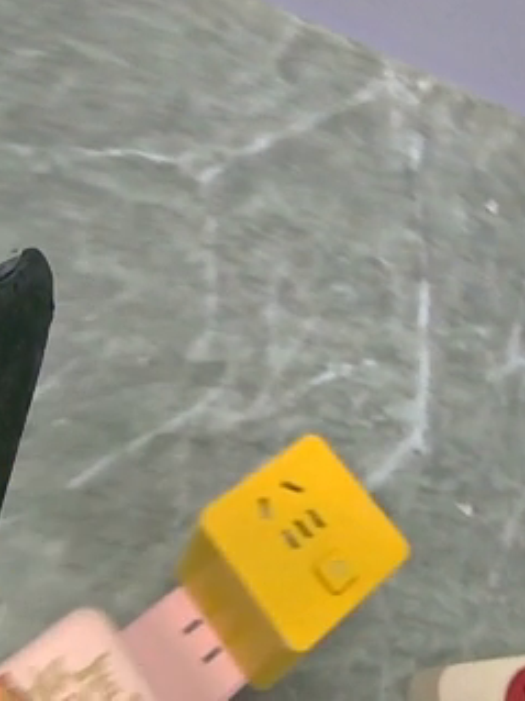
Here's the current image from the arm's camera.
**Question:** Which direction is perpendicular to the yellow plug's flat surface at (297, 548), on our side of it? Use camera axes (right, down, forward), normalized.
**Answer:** (0.22, -0.49, -0.84)

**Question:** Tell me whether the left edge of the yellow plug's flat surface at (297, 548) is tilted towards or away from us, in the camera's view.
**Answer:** Towards us.

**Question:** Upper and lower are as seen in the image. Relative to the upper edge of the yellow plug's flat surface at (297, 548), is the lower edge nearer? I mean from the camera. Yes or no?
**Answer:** Yes.

